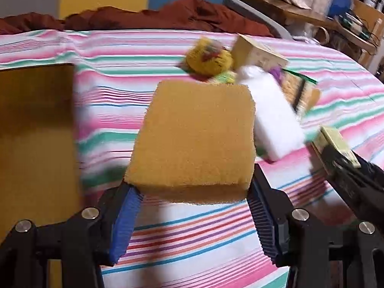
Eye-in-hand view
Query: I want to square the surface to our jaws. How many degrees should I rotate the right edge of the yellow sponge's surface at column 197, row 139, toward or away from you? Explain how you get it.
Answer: Normal (right, down, forward): (-0.04, -0.56, -0.83)
Line between the fingertips: (1.00, 0.00, 0.01)
Result: Turn it away from me by 3 degrees
